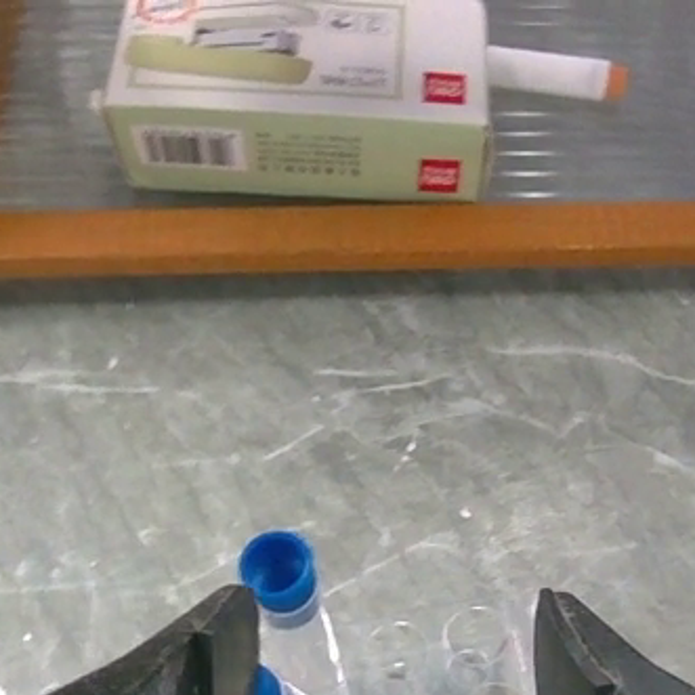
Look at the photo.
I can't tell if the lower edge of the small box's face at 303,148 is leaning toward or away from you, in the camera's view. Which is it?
Away.
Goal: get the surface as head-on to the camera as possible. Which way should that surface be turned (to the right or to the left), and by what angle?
Turn it right by 7°.
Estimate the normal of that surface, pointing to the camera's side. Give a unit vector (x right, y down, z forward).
[-0.07, 0.74, -0.67]
